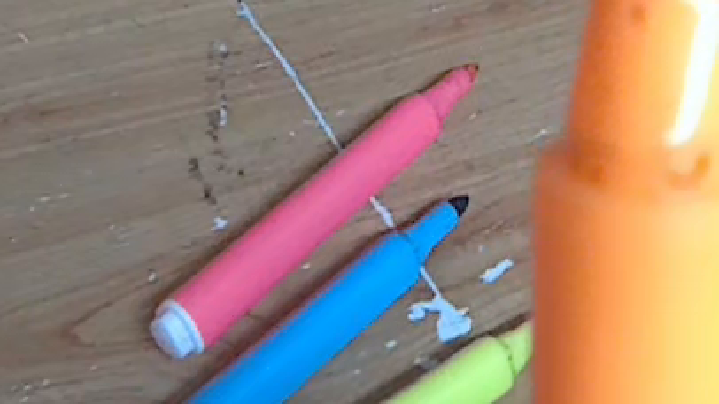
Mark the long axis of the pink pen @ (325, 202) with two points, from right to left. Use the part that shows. (477, 68) and (160, 348)
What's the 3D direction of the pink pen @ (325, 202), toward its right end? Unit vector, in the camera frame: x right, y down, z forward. x=0.67, y=-0.57, z=0.48
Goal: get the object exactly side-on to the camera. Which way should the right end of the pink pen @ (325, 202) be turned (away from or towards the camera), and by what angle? Turn it towards the camera by 28 degrees
